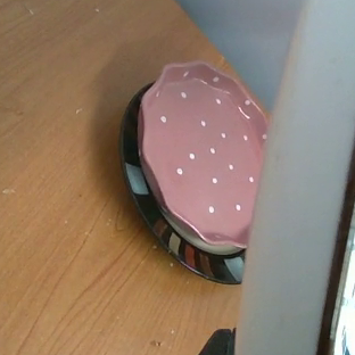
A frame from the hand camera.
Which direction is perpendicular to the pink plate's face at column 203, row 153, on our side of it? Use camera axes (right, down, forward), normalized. (0.64, -0.28, -0.71)
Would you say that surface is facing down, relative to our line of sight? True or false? False
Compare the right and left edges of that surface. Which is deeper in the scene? Right
